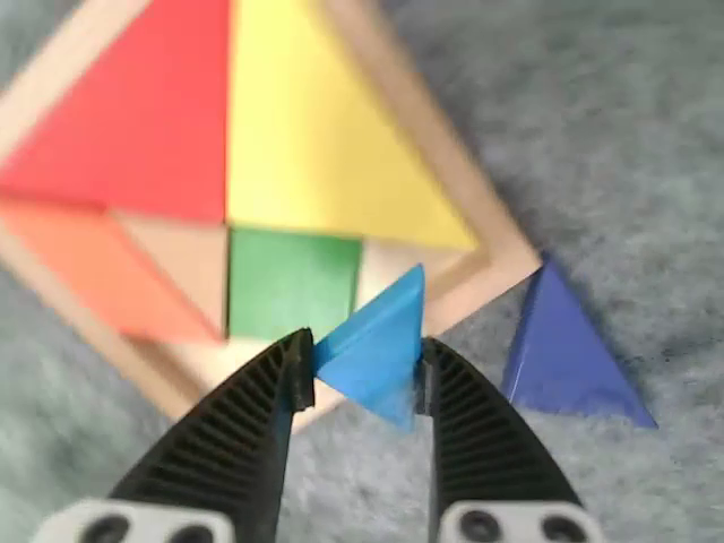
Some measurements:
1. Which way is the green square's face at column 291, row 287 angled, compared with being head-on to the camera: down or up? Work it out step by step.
Normal (right, down, forward): (-0.11, 0.42, -0.90)
Result: down
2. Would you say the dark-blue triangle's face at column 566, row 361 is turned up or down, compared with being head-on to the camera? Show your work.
Normal (right, down, forward): (-0.10, 0.36, -0.93)
Result: down
